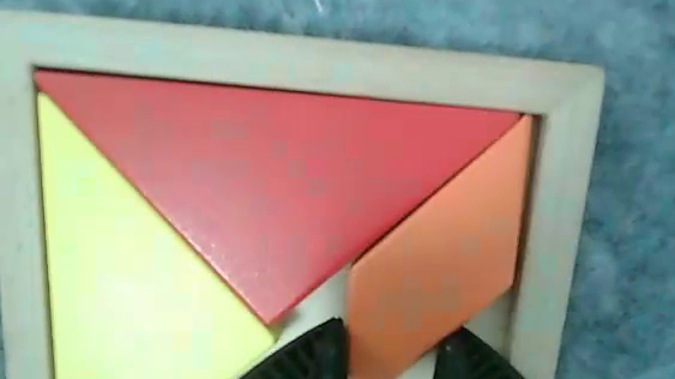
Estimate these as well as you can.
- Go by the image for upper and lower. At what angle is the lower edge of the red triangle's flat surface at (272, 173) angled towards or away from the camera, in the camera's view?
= 5° away.
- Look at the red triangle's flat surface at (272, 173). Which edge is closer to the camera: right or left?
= Right.
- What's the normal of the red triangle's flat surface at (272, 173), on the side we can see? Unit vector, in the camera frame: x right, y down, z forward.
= [-0.12, 0.10, -0.99]
